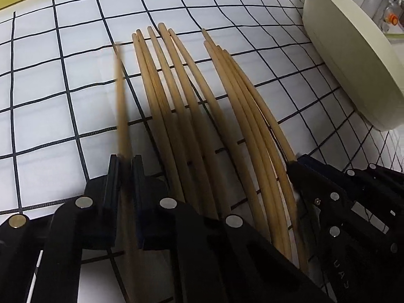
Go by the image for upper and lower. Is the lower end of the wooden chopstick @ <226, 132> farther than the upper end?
no
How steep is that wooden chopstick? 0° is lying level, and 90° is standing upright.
0°
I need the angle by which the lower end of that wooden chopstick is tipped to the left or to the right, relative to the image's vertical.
to the right by 24°
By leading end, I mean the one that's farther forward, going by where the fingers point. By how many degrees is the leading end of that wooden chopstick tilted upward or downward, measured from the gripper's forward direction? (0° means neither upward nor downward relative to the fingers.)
upward by 43°
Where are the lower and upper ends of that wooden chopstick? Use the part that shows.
<266, 241> and <170, 29>
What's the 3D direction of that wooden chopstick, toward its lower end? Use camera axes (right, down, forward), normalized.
(0.37, 0.90, -0.22)
